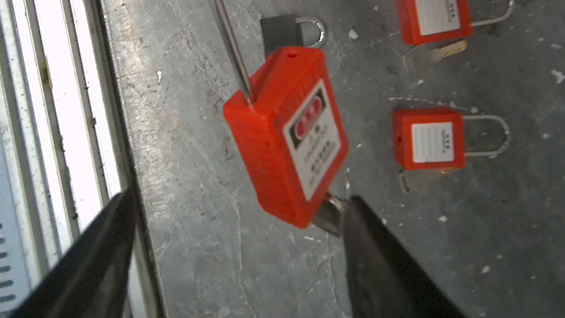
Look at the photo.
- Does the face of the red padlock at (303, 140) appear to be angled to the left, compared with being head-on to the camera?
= no
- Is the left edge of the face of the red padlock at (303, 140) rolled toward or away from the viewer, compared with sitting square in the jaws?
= toward
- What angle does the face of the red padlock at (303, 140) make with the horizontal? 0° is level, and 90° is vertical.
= 43 degrees
